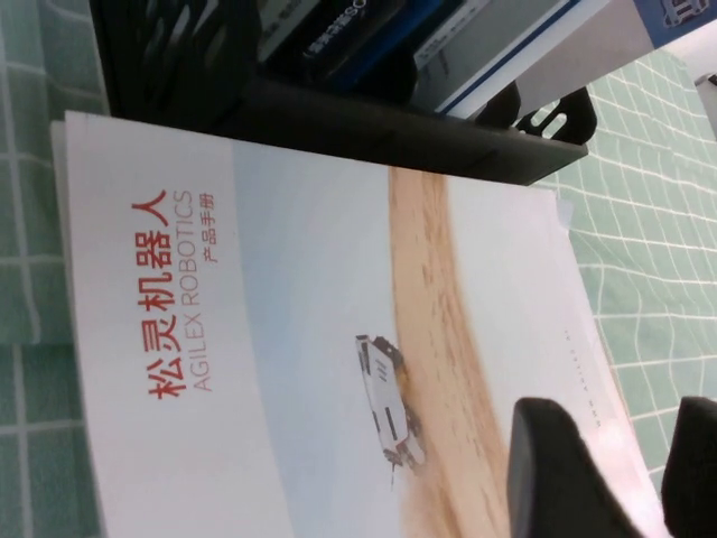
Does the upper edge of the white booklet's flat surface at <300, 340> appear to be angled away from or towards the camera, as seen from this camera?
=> away
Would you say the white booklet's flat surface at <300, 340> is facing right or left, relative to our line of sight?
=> right
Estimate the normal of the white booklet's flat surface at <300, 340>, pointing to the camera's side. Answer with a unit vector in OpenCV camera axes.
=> (0.66, -0.34, -0.67)
